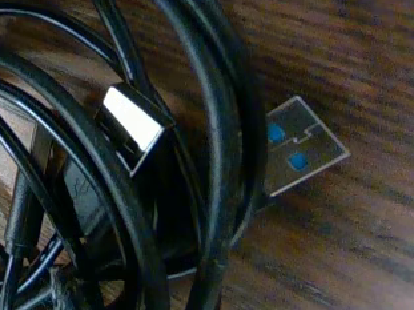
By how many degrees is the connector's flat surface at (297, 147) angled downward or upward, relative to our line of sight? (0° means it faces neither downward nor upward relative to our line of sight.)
10 degrees down
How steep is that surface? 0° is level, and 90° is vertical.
1 degree
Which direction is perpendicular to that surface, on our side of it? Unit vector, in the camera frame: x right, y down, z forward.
x=-0.15, y=0.20, z=-0.97
